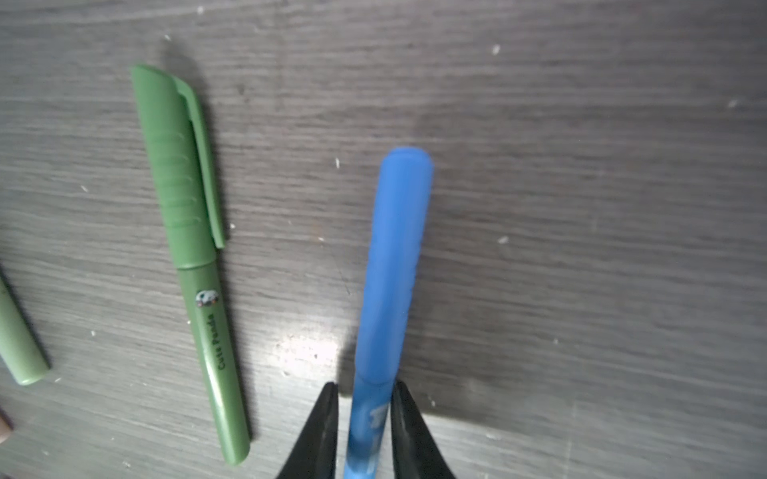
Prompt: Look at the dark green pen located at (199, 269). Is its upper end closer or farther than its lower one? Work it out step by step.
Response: Ends: upper (161, 67); lower (236, 464)
Axis, lower to upper (right, down, forward): x=-0.04, y=-0.98, z=-0.22
Result: Closer

